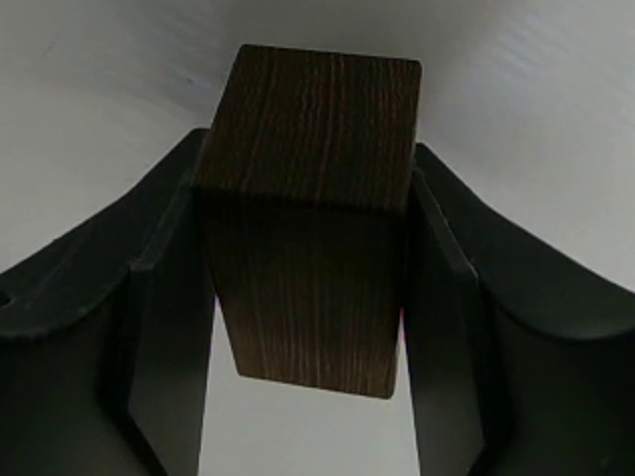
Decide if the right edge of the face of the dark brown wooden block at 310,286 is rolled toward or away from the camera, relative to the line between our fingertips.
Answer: Toward.
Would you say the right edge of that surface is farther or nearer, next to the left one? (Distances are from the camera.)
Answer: Nearer.
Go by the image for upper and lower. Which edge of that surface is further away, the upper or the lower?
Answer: Lower.
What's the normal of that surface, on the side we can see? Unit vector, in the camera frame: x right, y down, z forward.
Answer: (-0.19, 0.82, -0.54)
